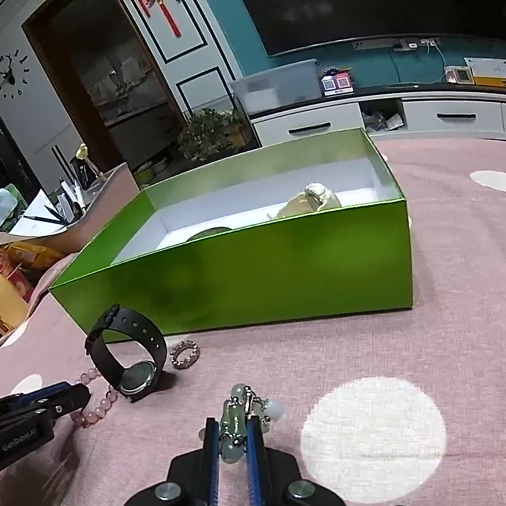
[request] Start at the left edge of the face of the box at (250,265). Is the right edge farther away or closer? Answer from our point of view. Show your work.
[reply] Normal (right, down, forward): [-0.17, 0.55, -0.82]
Result: closer
